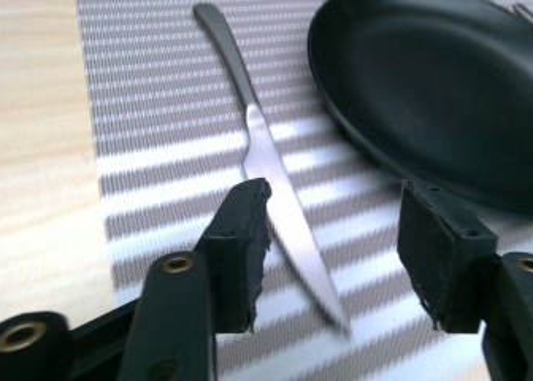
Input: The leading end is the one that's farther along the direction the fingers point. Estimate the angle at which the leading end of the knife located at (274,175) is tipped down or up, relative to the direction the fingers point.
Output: 45° up
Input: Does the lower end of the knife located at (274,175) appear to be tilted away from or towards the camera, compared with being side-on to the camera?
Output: towards
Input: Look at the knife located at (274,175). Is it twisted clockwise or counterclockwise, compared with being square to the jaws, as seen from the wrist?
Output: counterclockwise
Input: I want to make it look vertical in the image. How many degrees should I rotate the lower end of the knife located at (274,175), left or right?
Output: turn it 20° left
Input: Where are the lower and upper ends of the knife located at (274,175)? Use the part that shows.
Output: (334,338) and (209,0)
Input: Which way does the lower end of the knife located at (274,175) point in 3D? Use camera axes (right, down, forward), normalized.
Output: [0.29, 0.84, -0.47]
